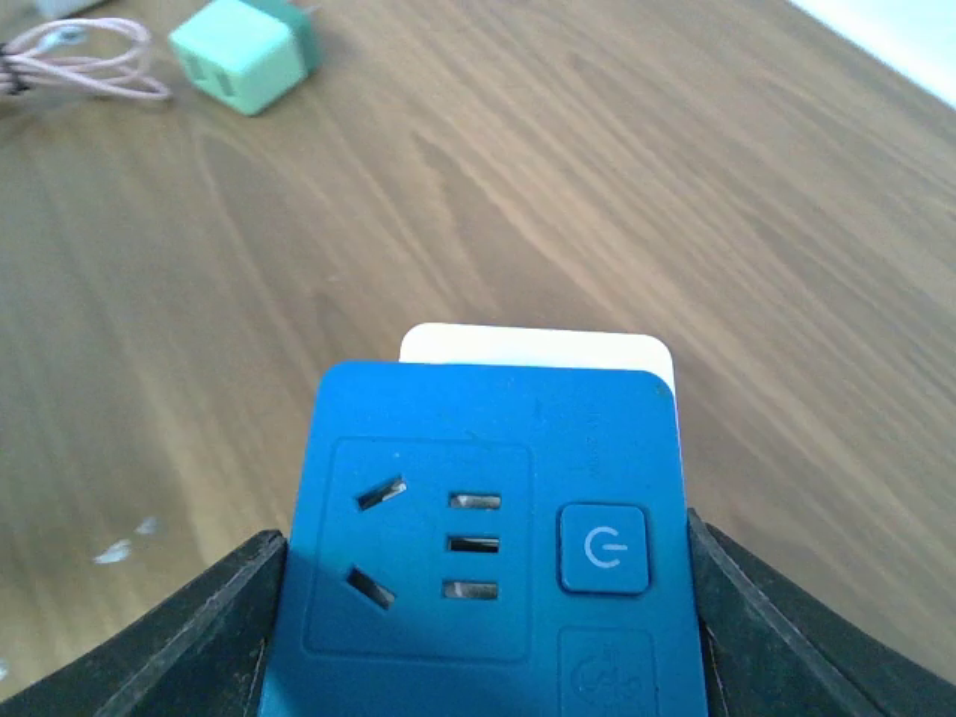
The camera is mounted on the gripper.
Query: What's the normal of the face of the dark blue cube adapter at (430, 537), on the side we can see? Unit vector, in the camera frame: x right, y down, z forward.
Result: [-0.02, -0.39, -0.92]
